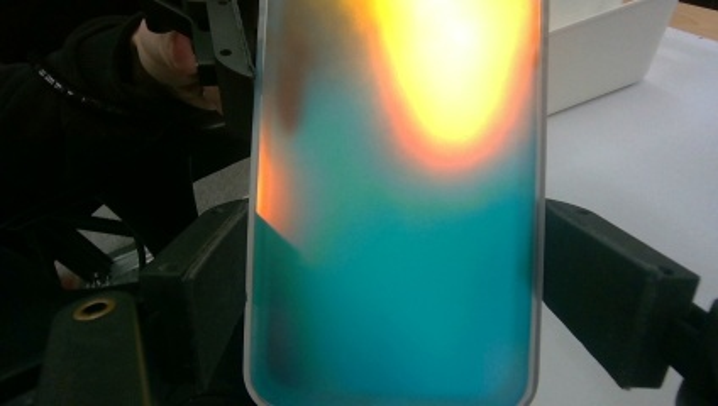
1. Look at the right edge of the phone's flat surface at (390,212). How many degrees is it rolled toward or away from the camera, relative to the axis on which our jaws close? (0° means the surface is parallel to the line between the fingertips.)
0 degrees.
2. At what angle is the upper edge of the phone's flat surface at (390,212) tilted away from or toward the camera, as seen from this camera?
Away by 1 degree.
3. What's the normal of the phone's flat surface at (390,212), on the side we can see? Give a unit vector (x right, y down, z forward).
(0.00, -0.05, -1.00)
